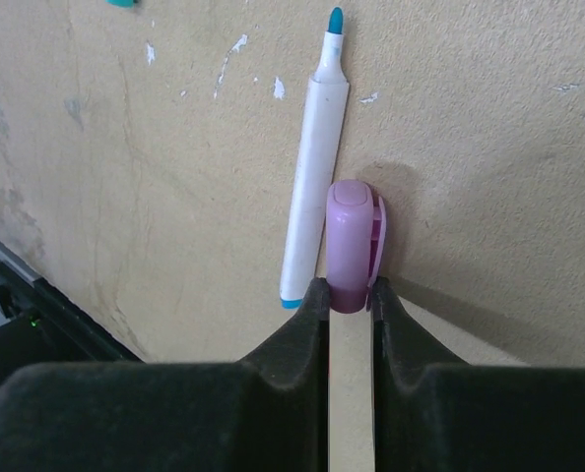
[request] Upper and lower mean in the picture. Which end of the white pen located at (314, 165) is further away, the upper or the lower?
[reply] the lower end
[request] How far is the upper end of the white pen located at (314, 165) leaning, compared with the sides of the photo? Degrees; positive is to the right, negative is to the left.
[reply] 9
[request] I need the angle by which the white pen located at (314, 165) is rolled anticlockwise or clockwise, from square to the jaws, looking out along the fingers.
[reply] 12 degrees clockwise
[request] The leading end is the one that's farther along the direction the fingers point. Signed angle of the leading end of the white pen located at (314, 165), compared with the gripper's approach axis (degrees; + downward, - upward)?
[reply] -72
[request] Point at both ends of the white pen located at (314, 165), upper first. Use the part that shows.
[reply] (339, 8) and (292, 308)
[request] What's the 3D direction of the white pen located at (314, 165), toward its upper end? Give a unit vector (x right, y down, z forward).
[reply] x=0.11, y=-0.82, z=-0.56
